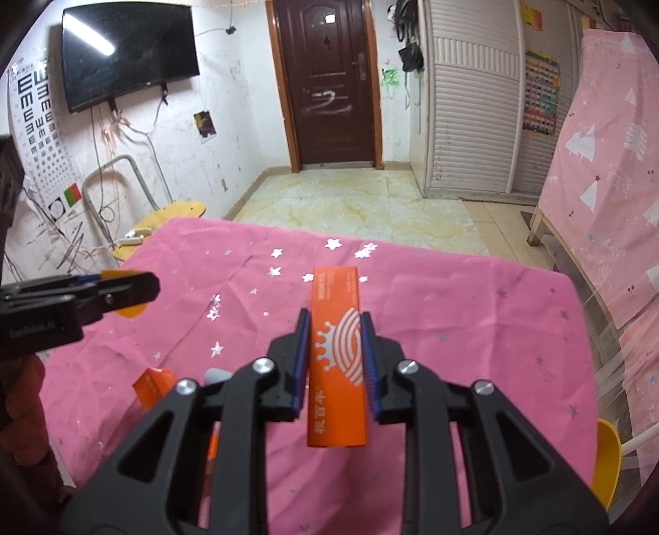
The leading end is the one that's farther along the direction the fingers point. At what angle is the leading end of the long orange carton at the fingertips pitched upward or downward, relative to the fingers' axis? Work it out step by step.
Ends: upper (334, 266); lower (336, 447)
Axis, lower to upper (right, down, forward): x=0.00, y=-0.75, z=0.66
Fingers: x=0.01, y=-0.29, z=0.96
Result: upward by 32°
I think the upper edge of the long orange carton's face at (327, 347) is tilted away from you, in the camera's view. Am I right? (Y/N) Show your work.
Normal (right, down, forward): x=-0.06, y=-0.66, z=-0.75
Result: Y
